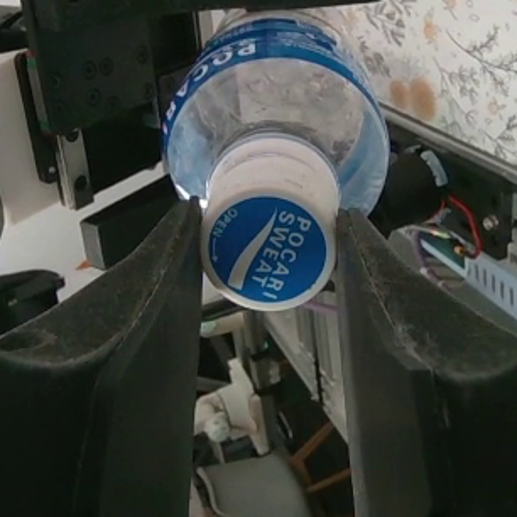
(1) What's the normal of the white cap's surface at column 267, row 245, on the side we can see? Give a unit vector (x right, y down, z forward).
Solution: x=-0.02, y=0.51, z=-0.86
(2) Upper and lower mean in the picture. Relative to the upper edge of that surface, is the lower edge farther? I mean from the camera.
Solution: yes
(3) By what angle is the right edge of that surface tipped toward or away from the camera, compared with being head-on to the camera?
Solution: 1 degree toward
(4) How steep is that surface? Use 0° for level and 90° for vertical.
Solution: 68 degrees
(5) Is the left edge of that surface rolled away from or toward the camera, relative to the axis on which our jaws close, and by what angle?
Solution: 1 degree toward
